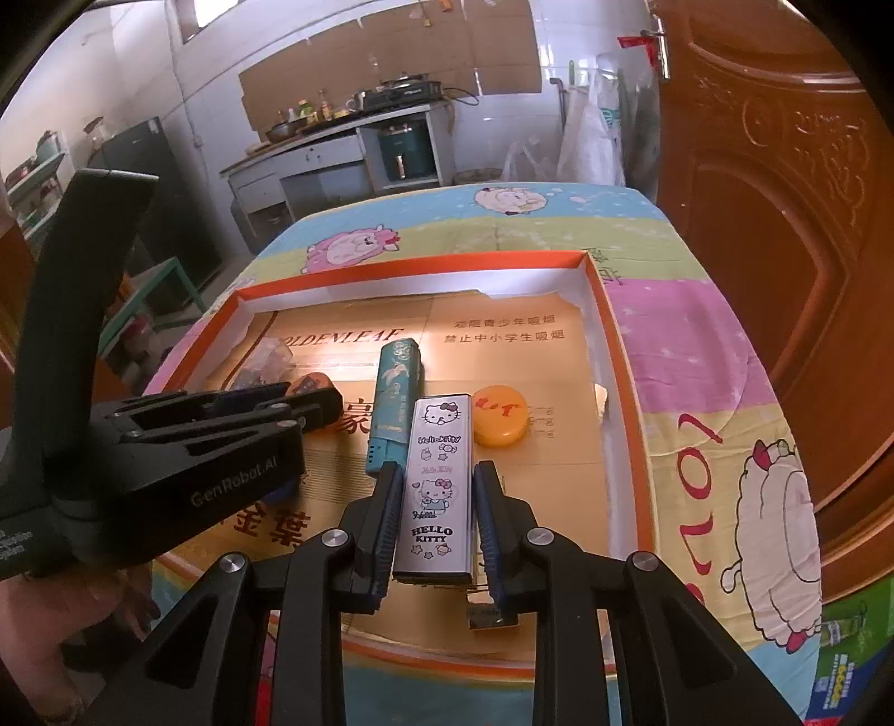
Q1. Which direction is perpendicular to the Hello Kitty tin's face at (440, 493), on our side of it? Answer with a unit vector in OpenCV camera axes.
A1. (-0.15, -0.73, -0.66)

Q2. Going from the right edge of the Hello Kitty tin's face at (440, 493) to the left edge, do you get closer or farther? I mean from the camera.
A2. farther

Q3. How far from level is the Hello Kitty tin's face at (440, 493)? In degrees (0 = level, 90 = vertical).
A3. 4 deg

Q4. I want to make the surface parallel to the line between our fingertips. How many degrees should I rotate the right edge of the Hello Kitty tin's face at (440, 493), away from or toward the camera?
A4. turn it away from the camera by 10 deg

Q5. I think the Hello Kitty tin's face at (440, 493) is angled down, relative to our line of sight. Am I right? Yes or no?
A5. no

